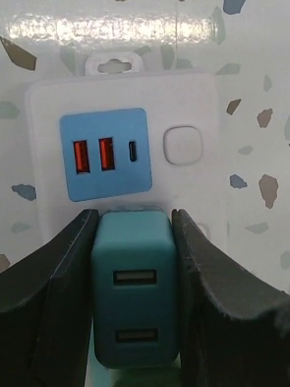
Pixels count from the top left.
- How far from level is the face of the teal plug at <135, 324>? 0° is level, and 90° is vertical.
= 11 degrees.
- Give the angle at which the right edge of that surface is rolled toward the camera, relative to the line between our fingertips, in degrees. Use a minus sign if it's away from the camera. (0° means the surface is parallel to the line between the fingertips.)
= -6
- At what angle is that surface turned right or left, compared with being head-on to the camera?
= Right by 5 degrees.
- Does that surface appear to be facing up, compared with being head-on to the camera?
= Nope.
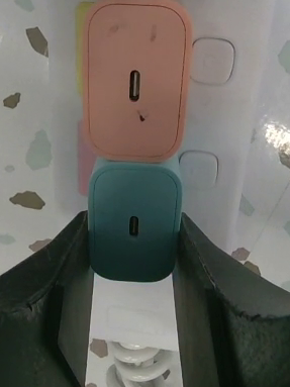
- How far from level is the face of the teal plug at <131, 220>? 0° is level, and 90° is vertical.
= 5 degrees.
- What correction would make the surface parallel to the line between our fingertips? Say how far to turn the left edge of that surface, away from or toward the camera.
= Turn it toward the camera by 3 degrees.
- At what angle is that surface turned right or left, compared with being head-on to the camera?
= Left by 5 degrees.
